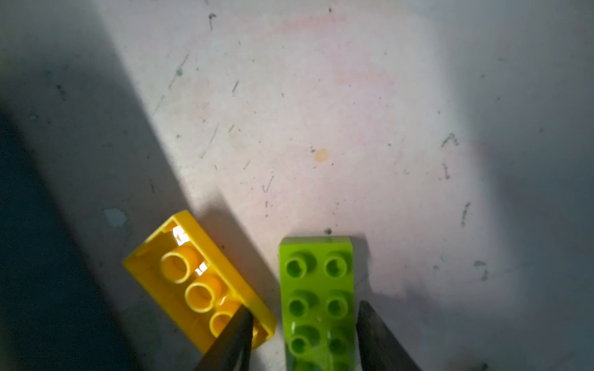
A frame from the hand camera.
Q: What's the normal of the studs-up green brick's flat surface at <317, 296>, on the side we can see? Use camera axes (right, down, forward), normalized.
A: x=-0.09, y=-0.02, z=-1.00
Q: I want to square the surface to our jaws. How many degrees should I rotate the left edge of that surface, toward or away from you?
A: turn it toward me by 5 degrees
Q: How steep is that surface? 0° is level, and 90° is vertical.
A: 6 degrees
